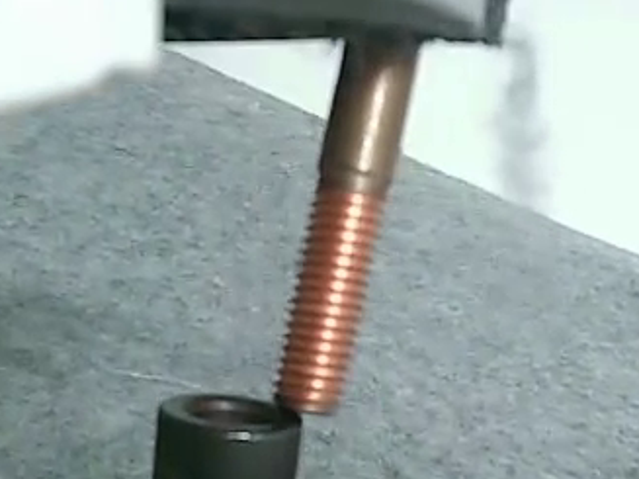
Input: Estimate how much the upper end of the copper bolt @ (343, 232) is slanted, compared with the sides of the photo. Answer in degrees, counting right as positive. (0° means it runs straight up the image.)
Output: 12
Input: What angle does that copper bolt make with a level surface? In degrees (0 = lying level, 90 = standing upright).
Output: 53 degrees
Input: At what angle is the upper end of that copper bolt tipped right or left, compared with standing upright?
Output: 6 degrees left
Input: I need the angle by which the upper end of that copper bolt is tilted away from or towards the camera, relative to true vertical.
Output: 37 degrees away from the camera
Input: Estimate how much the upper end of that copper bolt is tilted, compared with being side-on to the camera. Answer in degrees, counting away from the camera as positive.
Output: 8
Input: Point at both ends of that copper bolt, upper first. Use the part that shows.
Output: (384, 36) and (306, 412)
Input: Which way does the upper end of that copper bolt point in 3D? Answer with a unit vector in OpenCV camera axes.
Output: x=0.20, y=-0.97, z=0.11
